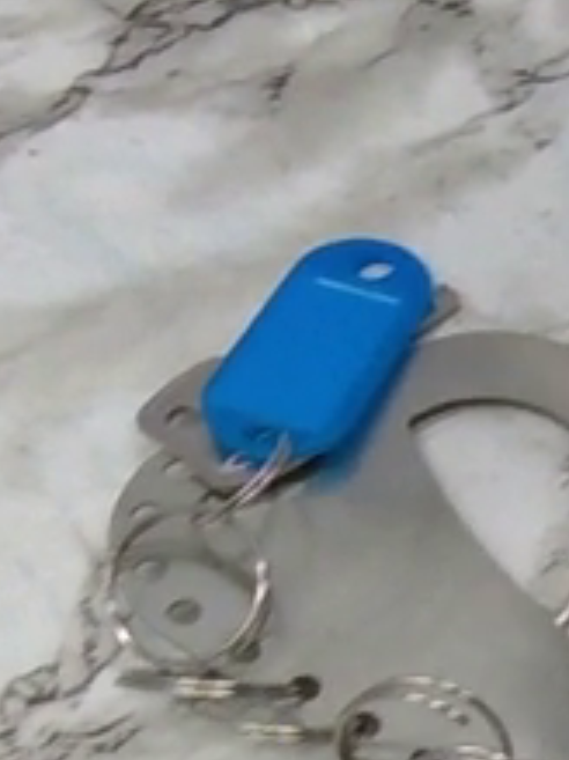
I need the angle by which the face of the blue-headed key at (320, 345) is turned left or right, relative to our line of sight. Left by 7 degrees
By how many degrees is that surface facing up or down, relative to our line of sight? Up by 48 degrees
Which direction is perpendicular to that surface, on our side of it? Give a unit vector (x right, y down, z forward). (-0.10, -0.72, -0.69)
